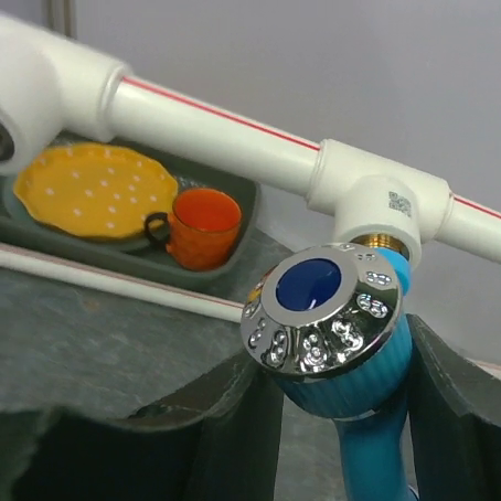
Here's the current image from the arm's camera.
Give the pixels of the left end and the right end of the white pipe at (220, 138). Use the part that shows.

(112, 99) and (313, 172)

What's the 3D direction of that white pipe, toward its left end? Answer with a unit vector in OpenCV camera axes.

(-0.95, -0.29, -0.06)

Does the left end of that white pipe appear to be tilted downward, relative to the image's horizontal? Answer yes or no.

no

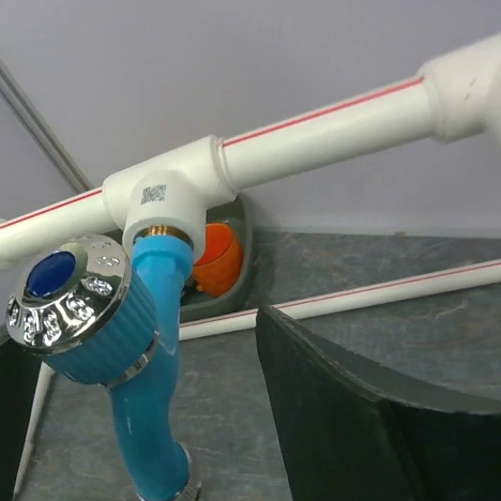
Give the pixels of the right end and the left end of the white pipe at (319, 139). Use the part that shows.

(430, 105) and (226, 167)

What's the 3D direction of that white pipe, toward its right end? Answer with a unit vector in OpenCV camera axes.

(0.95, -0.20, -0.26)

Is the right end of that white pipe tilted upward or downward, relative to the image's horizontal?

up

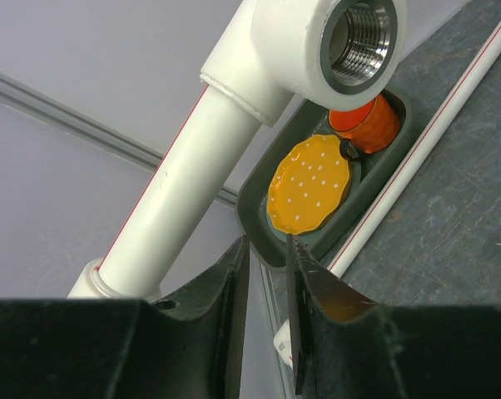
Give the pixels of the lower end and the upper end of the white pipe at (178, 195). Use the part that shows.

(116, 298) and (235, 101)

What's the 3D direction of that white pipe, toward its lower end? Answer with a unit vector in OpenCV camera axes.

(-0.53, 0.82, 0.20)

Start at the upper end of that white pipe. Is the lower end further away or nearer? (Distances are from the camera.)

further away

